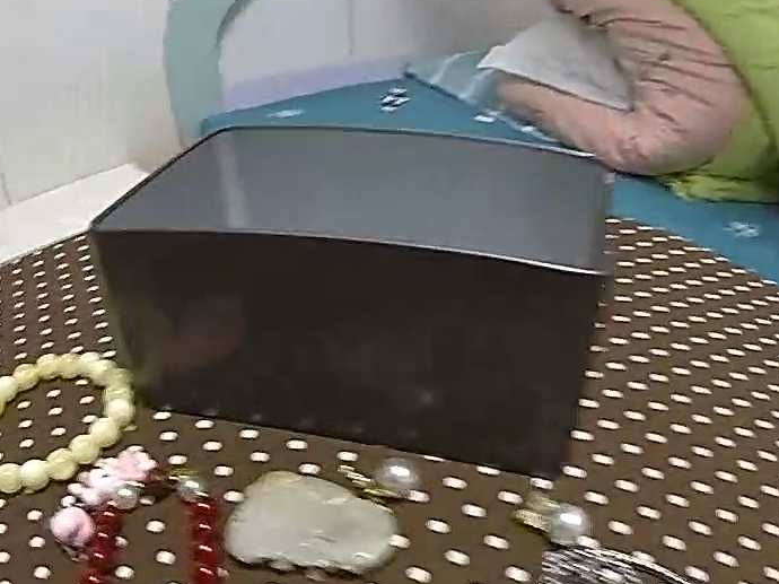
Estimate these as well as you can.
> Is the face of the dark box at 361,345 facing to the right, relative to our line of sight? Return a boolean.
False
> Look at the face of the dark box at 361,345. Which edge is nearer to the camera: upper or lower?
Upper.
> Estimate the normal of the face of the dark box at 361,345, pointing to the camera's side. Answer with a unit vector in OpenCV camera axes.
x=-0.25, y=0.49, z=-0.84
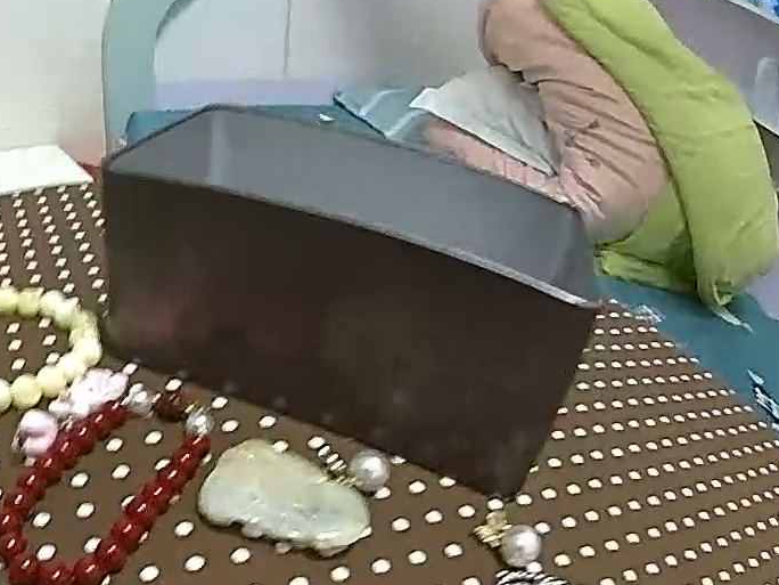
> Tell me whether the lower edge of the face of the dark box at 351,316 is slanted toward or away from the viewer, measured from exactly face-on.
Away.
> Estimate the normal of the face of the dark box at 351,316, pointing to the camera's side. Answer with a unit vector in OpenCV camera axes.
x=-0.19, y=0.40, z=-0.90
